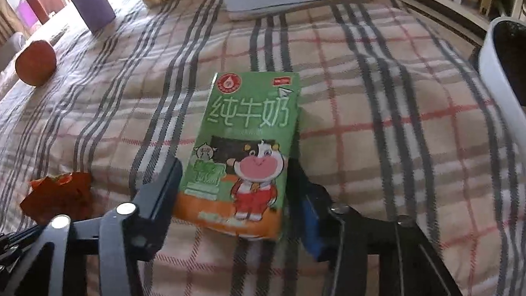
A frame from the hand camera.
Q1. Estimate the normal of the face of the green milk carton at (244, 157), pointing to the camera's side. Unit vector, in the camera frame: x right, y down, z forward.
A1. x=-0.13, y=-0.38, z=-0.92

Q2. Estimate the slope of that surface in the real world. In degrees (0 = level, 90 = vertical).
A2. 6 deg

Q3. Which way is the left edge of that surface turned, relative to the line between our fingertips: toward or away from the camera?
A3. away

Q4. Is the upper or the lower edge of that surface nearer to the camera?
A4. the lower edge

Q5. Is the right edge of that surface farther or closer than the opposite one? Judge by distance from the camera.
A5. closer

